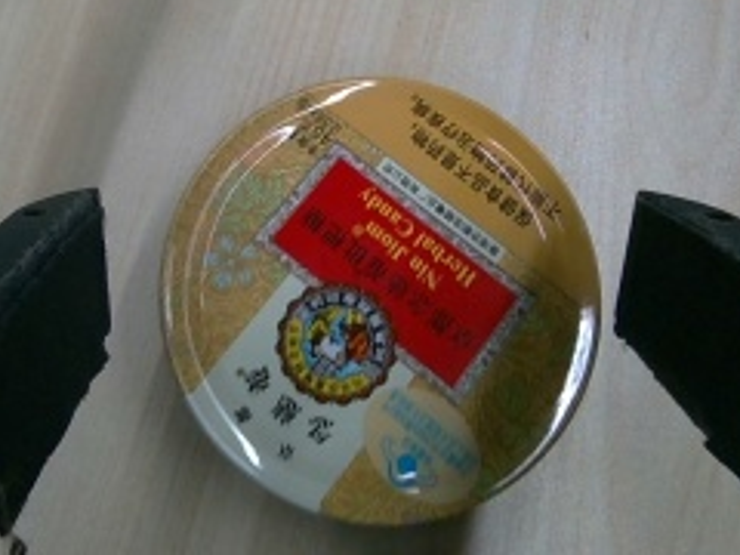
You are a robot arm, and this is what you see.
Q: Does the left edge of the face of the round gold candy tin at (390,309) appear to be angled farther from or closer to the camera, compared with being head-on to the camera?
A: Closer to the camera
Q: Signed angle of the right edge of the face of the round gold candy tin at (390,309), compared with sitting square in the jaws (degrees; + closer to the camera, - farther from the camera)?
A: -2
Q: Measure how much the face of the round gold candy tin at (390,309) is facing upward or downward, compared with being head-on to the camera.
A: Upward by 3 degrees
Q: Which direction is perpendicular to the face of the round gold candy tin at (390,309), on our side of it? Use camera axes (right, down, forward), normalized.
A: [0.14, -0.10, -0.99]
